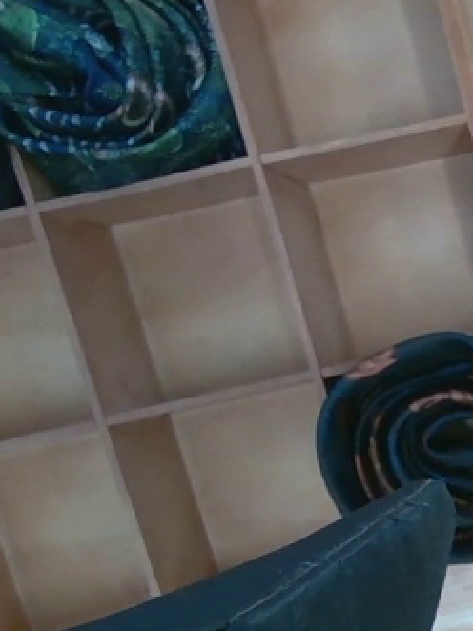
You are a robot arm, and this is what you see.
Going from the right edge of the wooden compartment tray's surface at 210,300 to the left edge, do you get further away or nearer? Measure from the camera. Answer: Further away.
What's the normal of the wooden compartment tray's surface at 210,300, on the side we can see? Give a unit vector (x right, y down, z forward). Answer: [-0.39, 0.00, -0.92]
